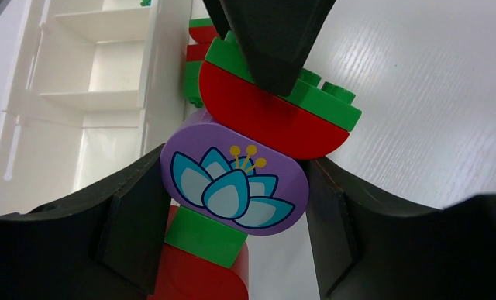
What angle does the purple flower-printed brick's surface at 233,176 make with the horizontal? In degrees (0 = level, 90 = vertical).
31°.
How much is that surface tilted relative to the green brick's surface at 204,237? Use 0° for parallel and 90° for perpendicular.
5°.
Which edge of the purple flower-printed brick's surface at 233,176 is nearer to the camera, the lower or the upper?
Upper.
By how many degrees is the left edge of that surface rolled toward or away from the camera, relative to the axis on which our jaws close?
1° away.
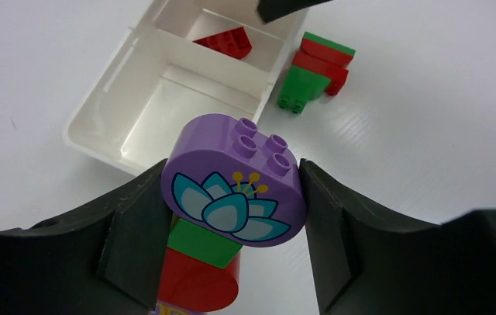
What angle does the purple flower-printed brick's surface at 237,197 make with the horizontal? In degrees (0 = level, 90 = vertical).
44°.
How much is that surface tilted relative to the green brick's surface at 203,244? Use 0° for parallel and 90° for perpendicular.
2°.
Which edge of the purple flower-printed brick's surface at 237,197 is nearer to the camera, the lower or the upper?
Upper.
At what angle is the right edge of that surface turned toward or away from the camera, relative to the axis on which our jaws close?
2° toward.
